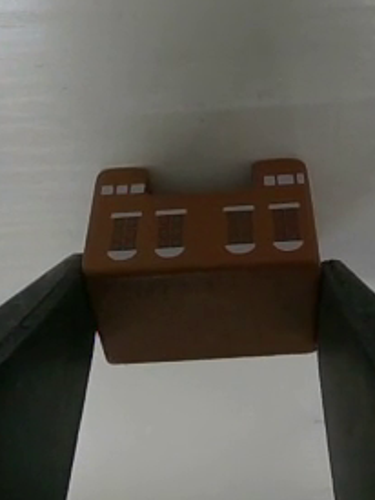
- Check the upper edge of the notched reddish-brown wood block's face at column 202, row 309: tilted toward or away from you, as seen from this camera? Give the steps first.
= Normal (right, down, forward): [-0.02, 0.70, -0.72]
Result: Toward
